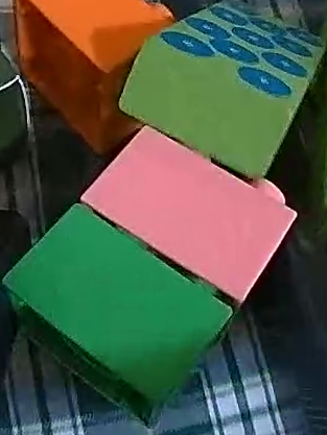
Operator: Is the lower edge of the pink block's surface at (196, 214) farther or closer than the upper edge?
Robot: closer
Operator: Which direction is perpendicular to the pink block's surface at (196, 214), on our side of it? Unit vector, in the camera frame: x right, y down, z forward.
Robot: (0.05, -0.42, -0.91)
